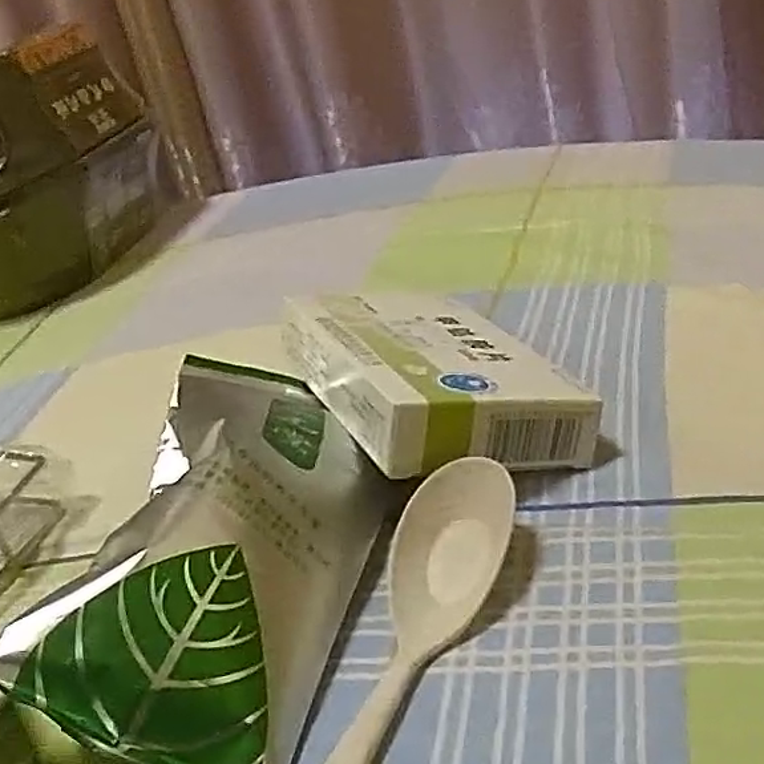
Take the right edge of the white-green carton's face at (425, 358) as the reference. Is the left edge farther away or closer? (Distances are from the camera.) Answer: Closer
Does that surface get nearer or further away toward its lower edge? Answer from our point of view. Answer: Nearer
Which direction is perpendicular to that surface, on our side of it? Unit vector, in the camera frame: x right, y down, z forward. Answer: (0.09, -0.93, -0.35)
